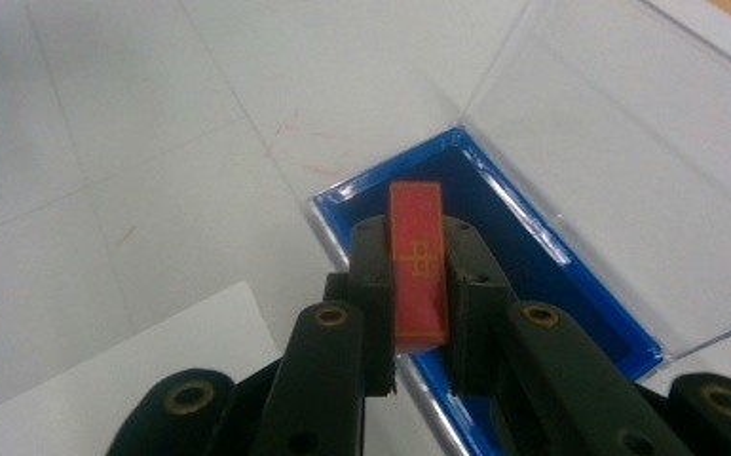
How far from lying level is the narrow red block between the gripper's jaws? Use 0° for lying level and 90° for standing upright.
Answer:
3°
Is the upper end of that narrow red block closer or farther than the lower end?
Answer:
farther
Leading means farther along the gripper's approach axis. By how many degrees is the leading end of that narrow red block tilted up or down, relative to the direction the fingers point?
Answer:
up by 48°
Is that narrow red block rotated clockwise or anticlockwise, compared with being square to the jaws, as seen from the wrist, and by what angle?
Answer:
anticlockwise by 2°
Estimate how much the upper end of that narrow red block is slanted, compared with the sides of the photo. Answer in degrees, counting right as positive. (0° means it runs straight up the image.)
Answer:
-4
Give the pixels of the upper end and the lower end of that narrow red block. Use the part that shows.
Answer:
x=412, y=181 and x=425, y=351
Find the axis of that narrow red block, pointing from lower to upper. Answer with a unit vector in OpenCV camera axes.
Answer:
(-0.02, -0.91, 0.41)
